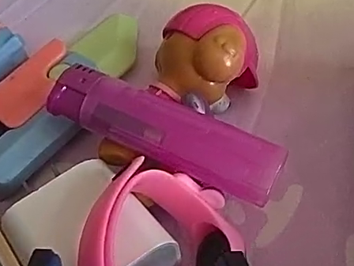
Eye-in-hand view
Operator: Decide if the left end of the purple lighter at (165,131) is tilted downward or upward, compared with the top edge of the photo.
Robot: up
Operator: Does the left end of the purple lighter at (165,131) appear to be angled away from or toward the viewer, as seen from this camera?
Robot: away
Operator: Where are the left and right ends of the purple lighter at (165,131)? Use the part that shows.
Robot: (55,80) and (275,183)
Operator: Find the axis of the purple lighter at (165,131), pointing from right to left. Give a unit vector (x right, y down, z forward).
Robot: (-0.86, -0.40, 0.33)
